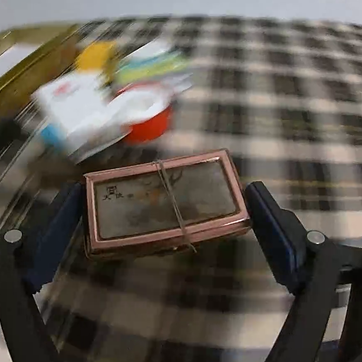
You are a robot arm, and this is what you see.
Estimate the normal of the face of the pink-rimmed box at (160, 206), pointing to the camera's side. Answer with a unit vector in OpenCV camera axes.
(0.01, -0.43, -0.90)

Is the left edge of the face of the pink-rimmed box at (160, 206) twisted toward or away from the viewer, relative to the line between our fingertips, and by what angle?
3° away

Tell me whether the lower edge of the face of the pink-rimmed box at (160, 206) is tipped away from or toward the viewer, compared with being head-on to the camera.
toward

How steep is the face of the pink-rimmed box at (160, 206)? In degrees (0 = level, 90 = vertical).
10°

